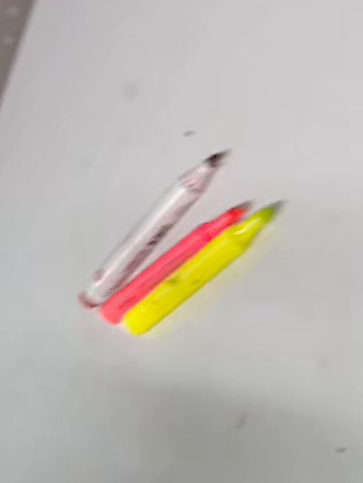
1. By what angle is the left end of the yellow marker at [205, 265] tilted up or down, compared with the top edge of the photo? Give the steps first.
Ends: left [128, 329]; right [278, 205]
Result: down by 40 degrees
